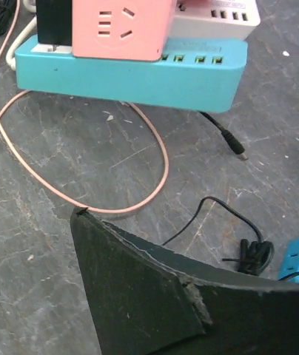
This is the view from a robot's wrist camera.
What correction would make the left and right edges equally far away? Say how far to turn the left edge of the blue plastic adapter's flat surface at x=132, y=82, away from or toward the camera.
Turn it toward the camera by 7°
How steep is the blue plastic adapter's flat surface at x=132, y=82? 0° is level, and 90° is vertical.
69°
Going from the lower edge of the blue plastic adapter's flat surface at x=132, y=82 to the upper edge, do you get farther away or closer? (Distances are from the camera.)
Closer
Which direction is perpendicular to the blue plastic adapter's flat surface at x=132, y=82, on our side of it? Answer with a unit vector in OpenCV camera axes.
(-0.10, 0.60, -0.80)
